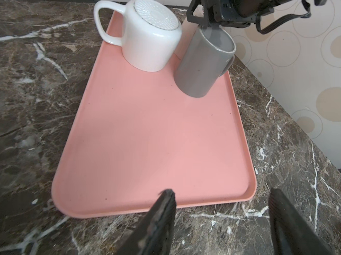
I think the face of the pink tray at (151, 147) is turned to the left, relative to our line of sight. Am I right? No
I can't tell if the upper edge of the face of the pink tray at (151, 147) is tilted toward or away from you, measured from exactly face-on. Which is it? Away from me
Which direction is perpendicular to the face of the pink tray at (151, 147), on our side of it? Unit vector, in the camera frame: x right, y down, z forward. [0.31, -0.48, -0.82]
